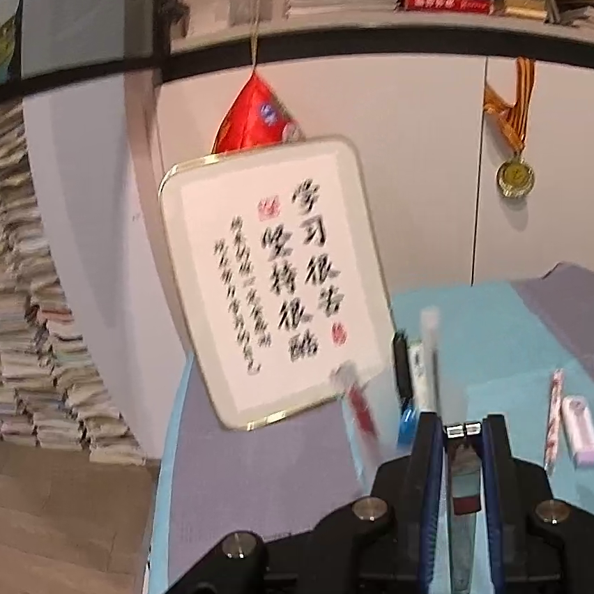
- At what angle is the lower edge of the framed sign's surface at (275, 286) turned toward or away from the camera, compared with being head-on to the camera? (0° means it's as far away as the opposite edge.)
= away from the camera by 1 degree
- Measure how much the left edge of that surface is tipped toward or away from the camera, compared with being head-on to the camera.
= toward the camera by 7 degrees
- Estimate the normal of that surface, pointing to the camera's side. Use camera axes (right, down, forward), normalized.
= (0.17, 0.03, -0.98)
